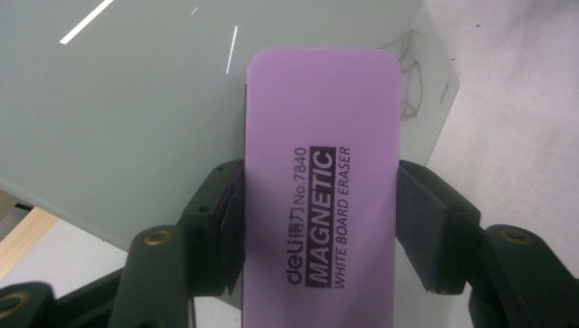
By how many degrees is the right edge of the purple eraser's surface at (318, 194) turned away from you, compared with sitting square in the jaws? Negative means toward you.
0
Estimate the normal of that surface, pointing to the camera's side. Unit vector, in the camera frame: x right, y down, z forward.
[0.00, -0.04, -1.00]
